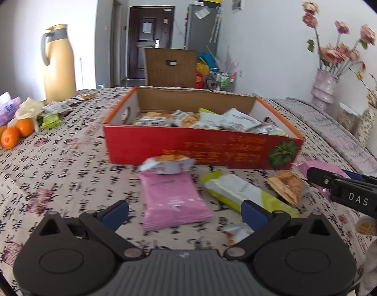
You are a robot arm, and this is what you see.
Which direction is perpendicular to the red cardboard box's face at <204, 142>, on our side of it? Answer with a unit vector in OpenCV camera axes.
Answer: [0.05, 0.59, -0.80]
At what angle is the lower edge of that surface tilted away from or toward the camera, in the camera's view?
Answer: 35° away
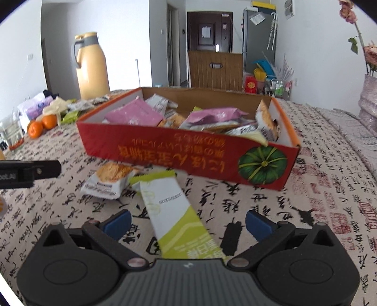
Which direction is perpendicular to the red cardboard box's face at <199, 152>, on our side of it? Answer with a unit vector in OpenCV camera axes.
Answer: [-0.28, 0.58, -0.76]
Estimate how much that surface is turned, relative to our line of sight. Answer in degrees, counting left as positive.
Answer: 17
